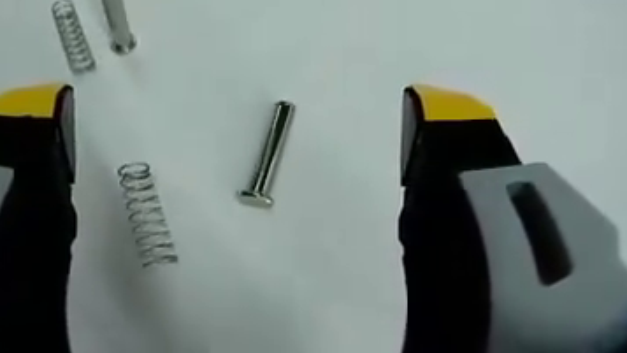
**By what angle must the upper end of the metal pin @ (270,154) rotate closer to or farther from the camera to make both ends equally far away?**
turn it 21 degrees closer to the camera

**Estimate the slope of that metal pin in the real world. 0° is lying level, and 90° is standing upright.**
2 degrees

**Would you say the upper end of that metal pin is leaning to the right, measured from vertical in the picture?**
yes

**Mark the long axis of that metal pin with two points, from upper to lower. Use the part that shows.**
(287,102) and (252,206)

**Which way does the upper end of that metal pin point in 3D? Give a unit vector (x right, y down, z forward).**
(0.21, -0.92, 0.32)

